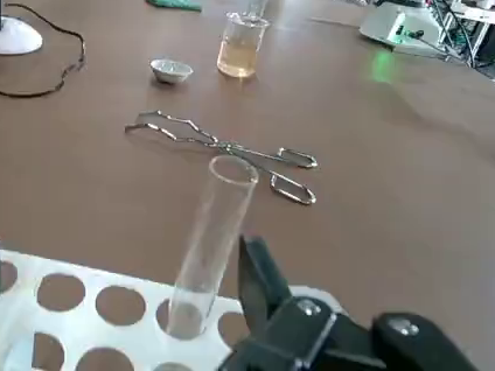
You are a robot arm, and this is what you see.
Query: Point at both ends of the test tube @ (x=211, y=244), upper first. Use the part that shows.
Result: (x=238, y=158) and (x=181, y=340)
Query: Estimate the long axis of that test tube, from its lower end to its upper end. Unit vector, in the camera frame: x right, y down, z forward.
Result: [0.28, -0.80, -0.53]
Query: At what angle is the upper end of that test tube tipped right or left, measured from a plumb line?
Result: Right by 1°
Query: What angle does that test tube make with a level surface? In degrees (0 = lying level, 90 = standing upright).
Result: 89°
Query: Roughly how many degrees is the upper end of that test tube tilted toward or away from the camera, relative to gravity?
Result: 0°
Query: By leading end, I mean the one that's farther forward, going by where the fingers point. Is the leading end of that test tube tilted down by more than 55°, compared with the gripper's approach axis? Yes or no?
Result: Yes
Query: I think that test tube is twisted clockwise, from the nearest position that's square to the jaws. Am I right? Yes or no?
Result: Yes
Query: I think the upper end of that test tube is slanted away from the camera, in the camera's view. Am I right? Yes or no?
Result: No
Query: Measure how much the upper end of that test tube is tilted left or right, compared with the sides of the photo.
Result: Right by 17°
